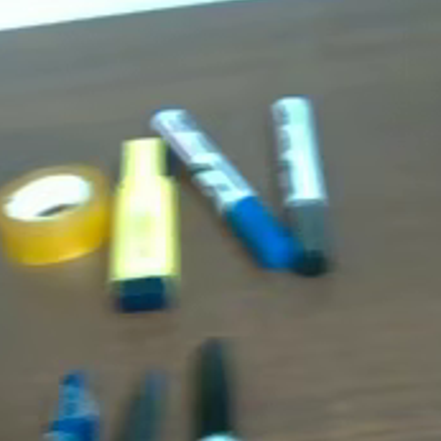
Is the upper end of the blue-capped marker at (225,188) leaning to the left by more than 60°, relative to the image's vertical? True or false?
False.
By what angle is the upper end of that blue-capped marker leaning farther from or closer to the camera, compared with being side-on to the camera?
Farther from the camera by 49°.
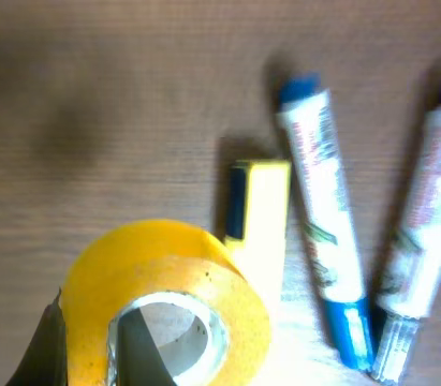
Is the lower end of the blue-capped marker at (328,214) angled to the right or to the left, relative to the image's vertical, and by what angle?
To the right by 10°.
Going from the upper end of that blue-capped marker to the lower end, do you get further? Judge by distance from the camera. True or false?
True.
